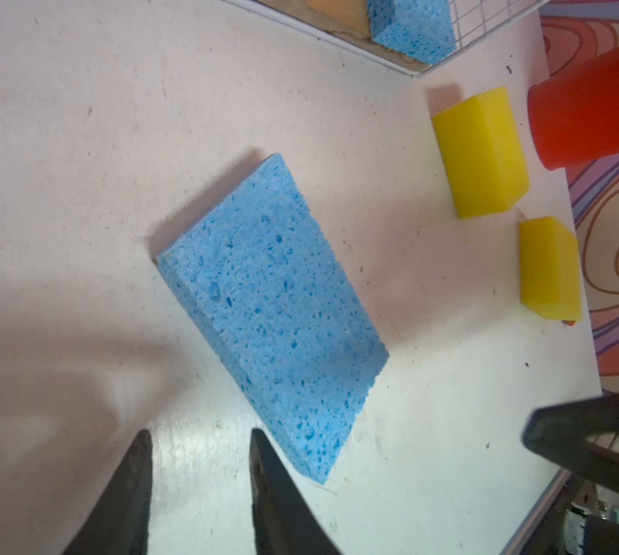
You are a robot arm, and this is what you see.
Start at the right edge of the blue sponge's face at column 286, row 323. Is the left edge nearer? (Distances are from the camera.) yep
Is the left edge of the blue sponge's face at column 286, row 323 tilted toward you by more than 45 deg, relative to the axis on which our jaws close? nope
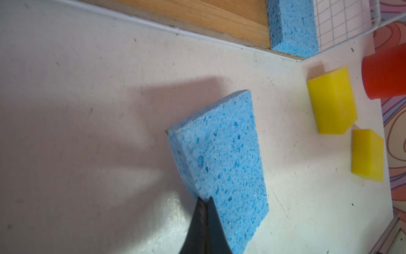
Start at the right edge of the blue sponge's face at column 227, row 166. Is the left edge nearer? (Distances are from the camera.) yep
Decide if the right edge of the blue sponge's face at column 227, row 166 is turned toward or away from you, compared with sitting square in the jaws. away from me
